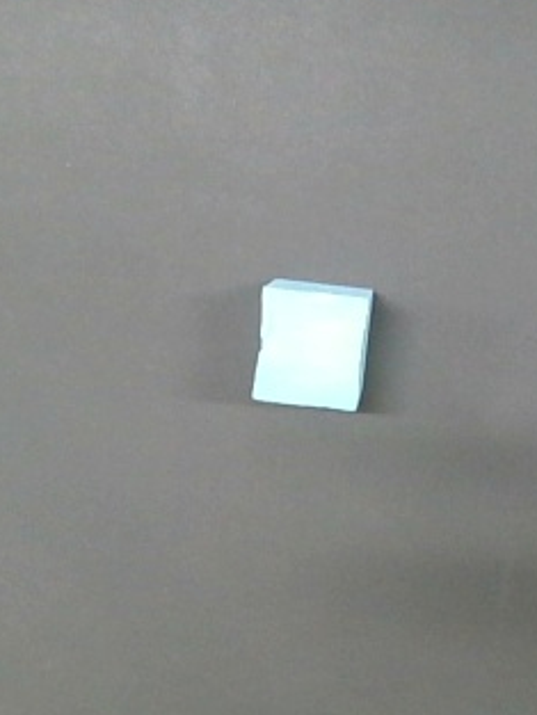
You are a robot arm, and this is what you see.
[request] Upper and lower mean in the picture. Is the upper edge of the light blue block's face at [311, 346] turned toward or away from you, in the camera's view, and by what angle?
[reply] 5° away
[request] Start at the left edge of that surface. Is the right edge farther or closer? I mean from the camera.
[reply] Closer
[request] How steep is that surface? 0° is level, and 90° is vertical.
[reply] 14°
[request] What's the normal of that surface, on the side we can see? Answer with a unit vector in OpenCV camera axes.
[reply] [-0.22, -0.07, -0.97]
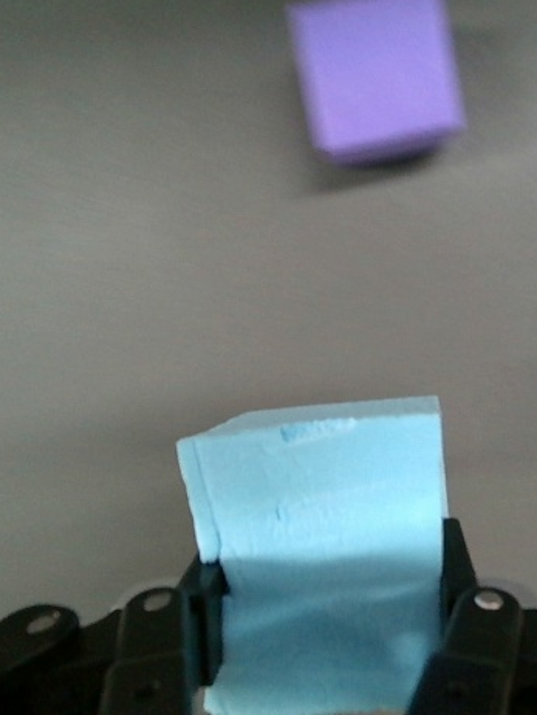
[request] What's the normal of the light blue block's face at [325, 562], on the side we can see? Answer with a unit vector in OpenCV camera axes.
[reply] [-0.17, 0.02, -0.99]
